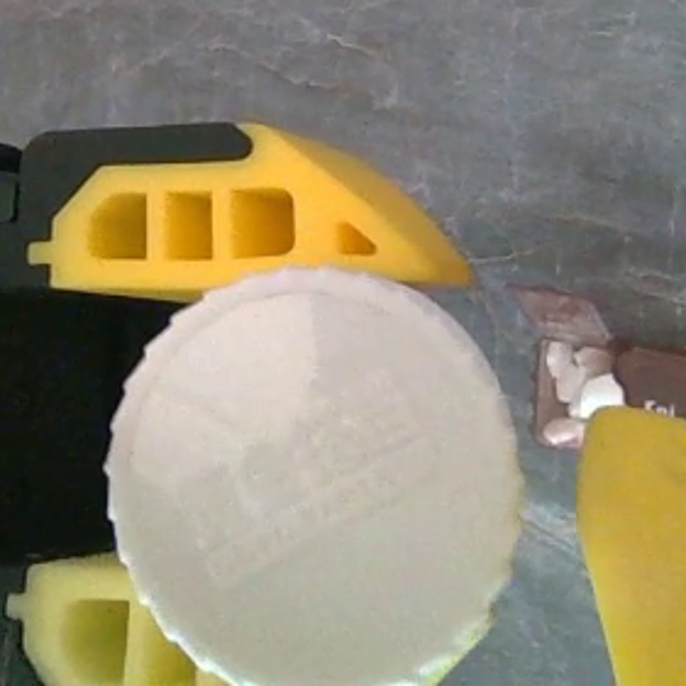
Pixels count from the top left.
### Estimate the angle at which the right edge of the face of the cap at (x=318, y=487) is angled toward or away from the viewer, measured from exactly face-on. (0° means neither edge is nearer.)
6 degrees toward the viewer

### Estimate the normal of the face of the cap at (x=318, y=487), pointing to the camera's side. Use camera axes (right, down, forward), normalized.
(-0.08, 0.00, -1.00)

